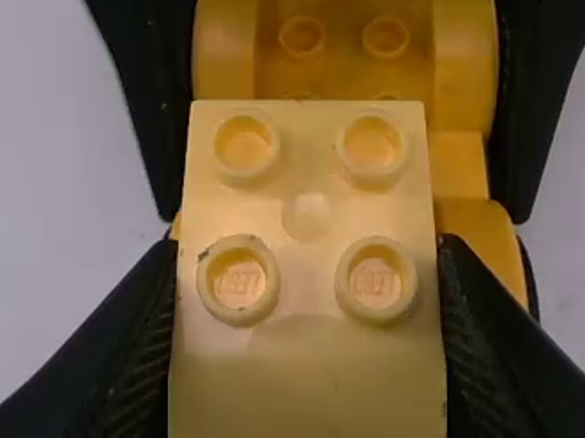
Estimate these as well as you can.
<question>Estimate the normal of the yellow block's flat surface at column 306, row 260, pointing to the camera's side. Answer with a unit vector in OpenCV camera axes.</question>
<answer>x=-0.03, y=-0.22, z=-0.98</answer>
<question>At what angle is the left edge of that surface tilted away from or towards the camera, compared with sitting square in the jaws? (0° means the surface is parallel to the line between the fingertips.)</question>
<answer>0°</answer>
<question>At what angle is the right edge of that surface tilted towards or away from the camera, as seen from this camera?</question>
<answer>0°</answer>
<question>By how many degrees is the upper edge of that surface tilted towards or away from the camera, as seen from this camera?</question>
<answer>Away by 10°</answer>
